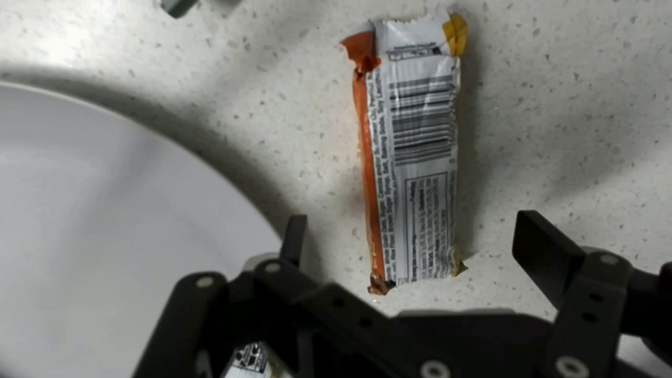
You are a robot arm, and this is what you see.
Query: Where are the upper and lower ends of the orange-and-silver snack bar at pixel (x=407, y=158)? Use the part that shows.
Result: (x=402, y=13) and (x=413, y=296)
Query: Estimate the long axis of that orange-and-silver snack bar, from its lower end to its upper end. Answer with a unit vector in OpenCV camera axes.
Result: [-0.10, -0.92, -0.37]
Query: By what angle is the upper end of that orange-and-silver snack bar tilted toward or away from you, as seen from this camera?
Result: Toward by 20 degrees
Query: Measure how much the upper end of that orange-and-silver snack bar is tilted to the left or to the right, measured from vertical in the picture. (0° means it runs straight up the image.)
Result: Left by 2 degrees
